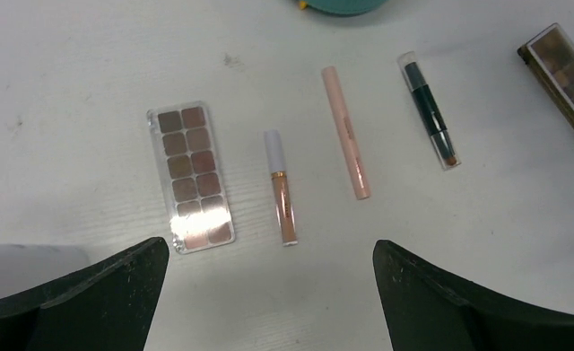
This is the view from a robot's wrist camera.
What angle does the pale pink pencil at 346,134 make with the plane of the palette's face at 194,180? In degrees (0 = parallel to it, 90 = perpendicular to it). 0°.
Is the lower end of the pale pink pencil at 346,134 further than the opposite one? No.
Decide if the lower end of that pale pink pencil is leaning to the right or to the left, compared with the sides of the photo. To the right.
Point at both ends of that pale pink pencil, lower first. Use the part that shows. 364,198 and 328,67
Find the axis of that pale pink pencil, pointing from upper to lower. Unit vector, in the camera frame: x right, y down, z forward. x=0.25, y=0.96, z=-0.15
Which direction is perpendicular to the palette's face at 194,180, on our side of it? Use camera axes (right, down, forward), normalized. x=0.13, y=-0.19, z=-0.97
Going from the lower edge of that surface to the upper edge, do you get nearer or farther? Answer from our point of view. Farther.
